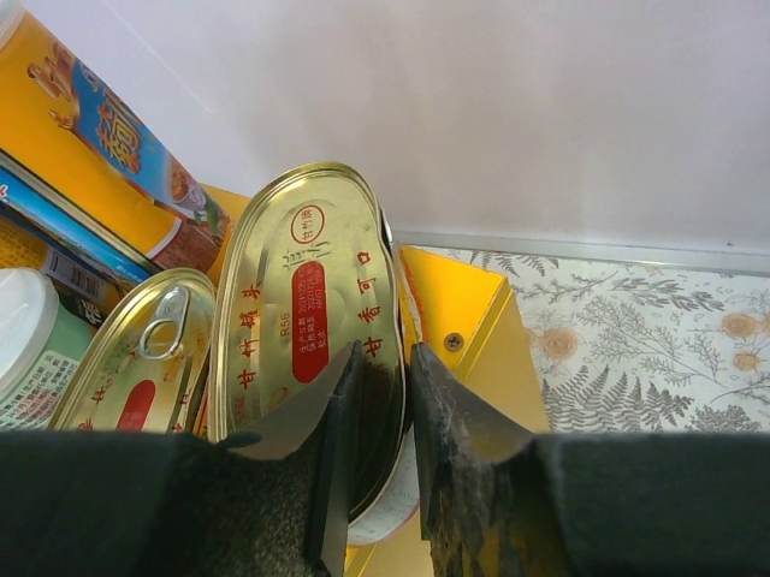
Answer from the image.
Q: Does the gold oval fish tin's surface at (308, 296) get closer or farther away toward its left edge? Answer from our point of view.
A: Farther away.
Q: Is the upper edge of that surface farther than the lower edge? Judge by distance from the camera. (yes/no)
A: Yes.
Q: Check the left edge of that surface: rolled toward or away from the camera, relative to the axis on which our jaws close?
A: Away from the camera.
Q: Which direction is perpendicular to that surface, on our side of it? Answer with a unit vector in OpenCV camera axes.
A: [-0.38, -0.46, -0.80]
